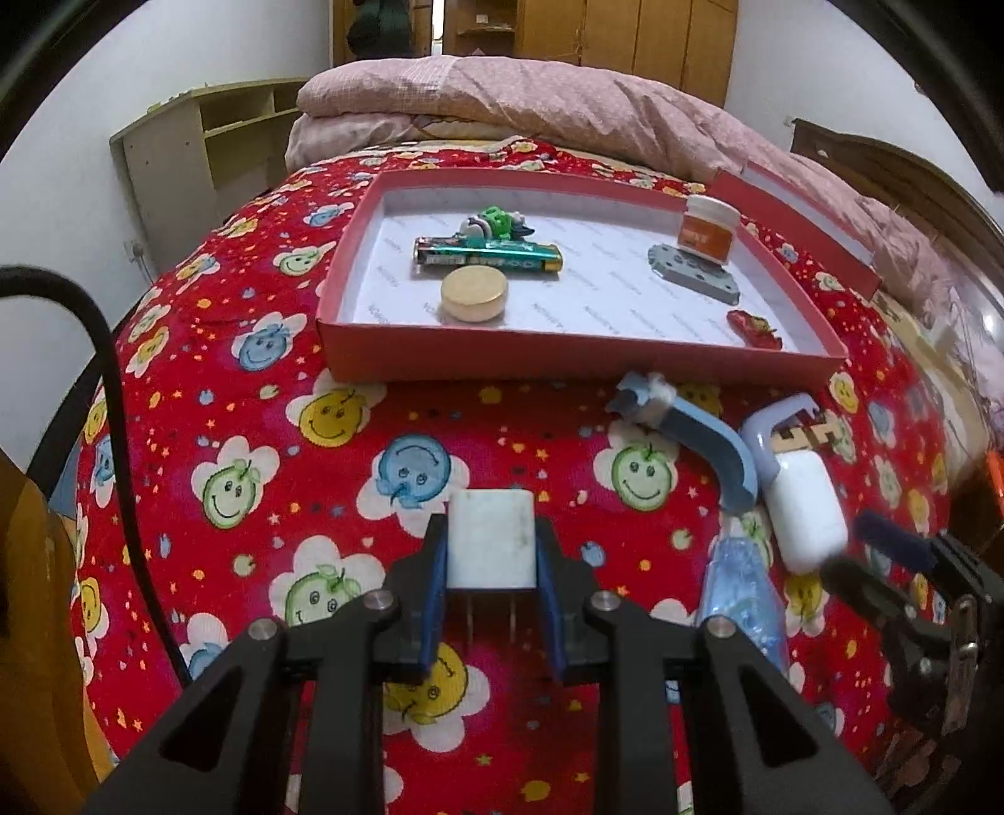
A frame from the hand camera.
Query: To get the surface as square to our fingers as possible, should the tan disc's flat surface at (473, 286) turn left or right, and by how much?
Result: turn it 3° right
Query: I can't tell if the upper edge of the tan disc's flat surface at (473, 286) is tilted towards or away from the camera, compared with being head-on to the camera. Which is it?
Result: away from the camera
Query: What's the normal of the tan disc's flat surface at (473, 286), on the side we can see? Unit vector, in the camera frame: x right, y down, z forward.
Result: x=0.01, y=-0.55, z=-0.84
